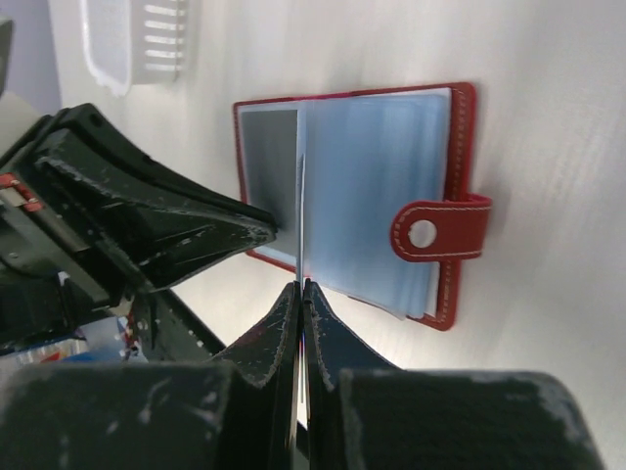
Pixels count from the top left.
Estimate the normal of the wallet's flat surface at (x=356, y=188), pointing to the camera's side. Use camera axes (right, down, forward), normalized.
(-0.71, 0.15, -0.69)
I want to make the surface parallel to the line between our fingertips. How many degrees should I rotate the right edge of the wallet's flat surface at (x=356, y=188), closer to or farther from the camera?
turn it farther from the camera by 46 deg
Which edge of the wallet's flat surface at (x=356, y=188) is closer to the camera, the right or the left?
the right edge
